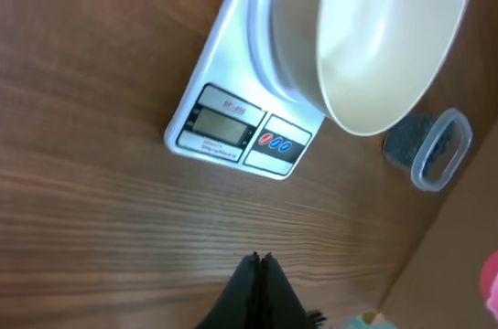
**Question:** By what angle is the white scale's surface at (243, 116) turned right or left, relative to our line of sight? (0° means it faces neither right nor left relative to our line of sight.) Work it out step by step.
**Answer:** Normal (right, down, forward): (0.52, 0.50, -0.69)
Result: 33° right

